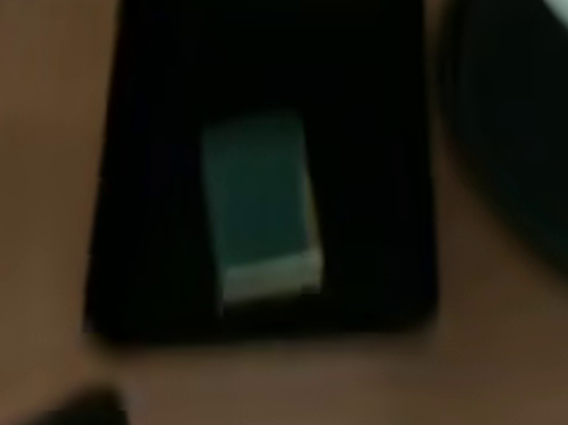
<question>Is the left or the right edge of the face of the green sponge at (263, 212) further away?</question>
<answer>the left edge</answer>
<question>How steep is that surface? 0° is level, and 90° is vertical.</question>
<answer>0°</answer>
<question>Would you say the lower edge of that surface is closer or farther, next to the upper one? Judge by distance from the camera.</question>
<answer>closer</answer>
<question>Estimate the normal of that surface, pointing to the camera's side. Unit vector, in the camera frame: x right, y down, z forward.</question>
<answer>[-0.16, -0.29, -0.94]</answer>
